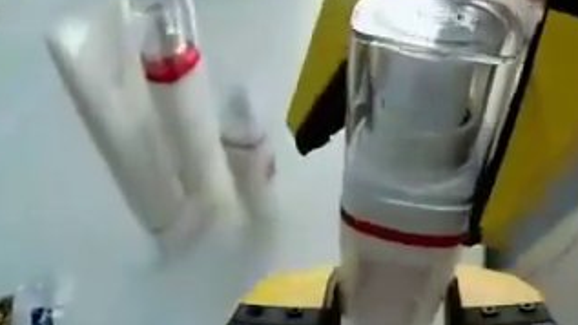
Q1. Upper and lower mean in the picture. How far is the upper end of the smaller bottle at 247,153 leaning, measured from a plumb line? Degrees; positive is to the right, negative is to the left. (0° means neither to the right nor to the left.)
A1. -1

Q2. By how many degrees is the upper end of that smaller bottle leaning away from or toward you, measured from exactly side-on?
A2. toward by 39 degrees

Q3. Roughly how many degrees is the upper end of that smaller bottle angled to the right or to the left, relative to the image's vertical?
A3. left by 14 degrees

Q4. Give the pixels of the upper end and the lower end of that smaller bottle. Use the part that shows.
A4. 232,87 and 264,218

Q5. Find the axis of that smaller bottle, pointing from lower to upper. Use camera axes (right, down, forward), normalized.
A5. x=-0.12, y=-0.75, z=-0.64

